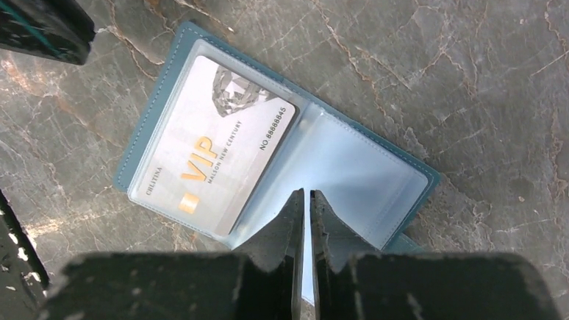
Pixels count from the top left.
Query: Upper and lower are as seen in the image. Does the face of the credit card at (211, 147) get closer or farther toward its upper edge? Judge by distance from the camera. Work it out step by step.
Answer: Normal (right, down, forward): x=-0.03, y=0.32, z=-0.95
Result: Closer.
